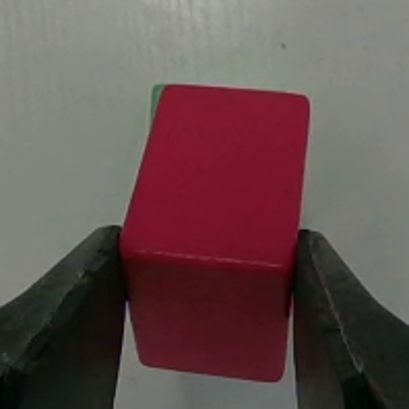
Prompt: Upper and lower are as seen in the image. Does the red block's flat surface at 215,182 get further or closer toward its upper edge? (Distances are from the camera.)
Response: further

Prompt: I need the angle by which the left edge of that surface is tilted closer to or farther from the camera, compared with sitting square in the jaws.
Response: 1° farther

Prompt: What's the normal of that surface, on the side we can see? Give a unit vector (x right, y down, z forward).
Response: (-0.05, -0.63, -0.78)

